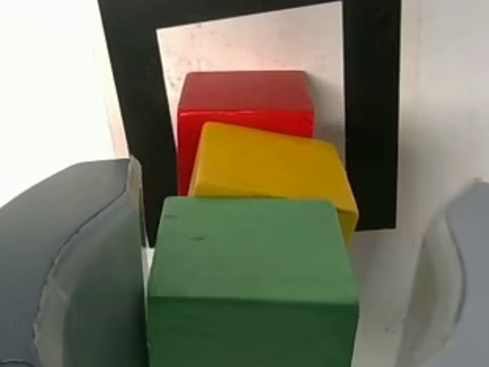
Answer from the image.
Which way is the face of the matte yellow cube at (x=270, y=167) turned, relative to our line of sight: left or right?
Right.
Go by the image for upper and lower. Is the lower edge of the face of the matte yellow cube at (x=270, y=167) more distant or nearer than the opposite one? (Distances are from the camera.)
Nearer.
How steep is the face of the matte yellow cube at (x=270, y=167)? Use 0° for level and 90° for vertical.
88 deg.
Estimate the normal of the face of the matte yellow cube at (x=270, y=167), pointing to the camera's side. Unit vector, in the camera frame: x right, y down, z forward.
[0.23, -0.85, -0.48]
